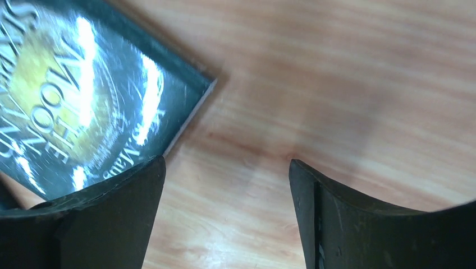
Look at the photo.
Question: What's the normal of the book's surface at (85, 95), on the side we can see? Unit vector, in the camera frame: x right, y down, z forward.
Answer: [-0.11, 0.31, -0.94]

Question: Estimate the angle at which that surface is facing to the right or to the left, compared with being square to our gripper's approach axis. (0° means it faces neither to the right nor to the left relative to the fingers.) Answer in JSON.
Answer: {"direction": "left", "degrees": 8}

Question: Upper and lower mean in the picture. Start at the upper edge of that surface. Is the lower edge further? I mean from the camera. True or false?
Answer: true

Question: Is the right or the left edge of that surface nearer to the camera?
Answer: right

